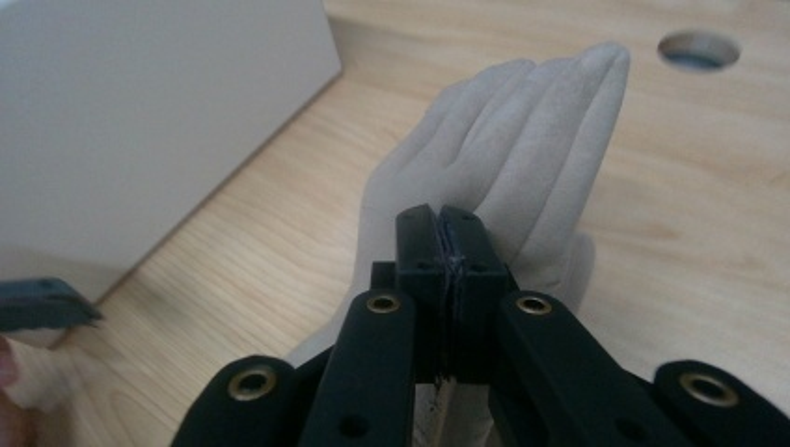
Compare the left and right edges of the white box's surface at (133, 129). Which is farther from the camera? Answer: right
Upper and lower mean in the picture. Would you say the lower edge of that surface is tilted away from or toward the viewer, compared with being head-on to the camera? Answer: away
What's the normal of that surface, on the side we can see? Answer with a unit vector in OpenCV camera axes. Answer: (0.81, 0.40, -0.44)
